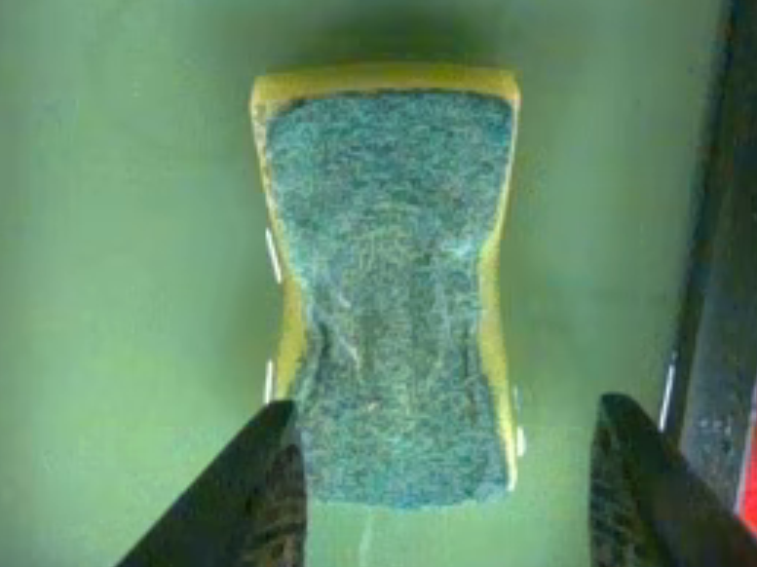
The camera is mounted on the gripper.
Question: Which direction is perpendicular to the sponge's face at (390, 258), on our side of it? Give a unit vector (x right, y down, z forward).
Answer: [-0.02, 0.34, -0.94]

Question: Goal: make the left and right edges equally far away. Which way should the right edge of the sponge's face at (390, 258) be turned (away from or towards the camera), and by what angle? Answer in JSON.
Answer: {"turn": "away", "degrees": 1}

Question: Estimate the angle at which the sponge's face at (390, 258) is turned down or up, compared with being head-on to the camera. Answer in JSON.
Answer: {"direction": "down", "degrees": 18}

